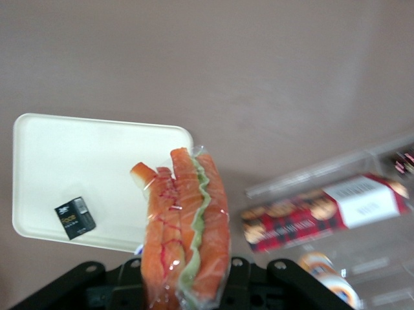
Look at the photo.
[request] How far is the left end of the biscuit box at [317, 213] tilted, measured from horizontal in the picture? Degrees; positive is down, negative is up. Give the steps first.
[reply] Ends: left [244, 235]; right [405, 187]
Result: 16
